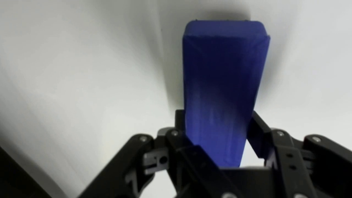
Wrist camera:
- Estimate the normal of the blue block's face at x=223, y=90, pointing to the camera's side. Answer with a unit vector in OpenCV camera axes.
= [-0.13, 0.54, -0.83]
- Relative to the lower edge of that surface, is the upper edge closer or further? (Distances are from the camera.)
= Closer.
